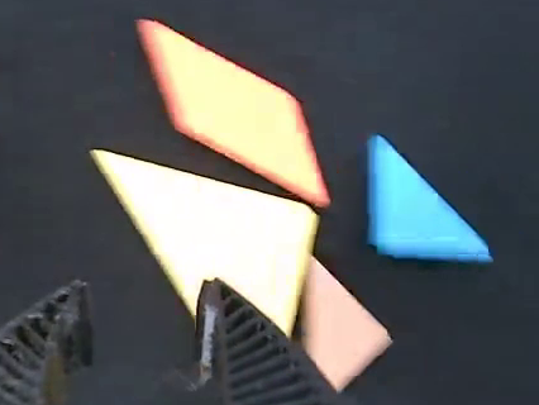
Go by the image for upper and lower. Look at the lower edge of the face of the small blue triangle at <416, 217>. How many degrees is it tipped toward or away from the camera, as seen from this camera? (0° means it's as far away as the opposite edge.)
toward by 6°

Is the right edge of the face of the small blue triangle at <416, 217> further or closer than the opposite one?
further

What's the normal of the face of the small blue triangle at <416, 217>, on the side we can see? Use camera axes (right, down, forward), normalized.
[0.27, -0.12, -0.95]

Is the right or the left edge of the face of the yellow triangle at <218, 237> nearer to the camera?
left

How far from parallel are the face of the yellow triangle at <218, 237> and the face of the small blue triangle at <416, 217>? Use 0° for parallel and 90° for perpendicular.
2°

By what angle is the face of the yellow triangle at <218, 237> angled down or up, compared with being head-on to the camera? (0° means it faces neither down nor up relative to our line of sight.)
up by 2°

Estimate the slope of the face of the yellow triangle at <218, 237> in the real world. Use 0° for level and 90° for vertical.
2°

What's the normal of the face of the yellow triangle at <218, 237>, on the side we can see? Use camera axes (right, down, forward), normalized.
[0.25, -0.09, -0.96]

